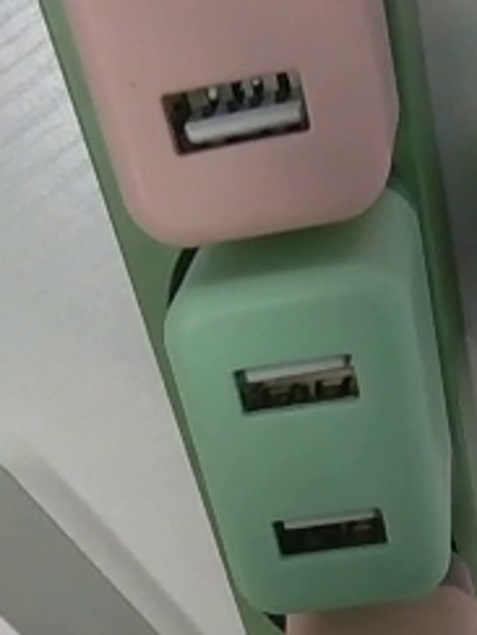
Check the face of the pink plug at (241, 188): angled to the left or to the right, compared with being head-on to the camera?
to the left

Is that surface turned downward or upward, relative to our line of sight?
downward

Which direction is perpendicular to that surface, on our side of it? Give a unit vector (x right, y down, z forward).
x=-0.14, y=0.36, z=-0.92

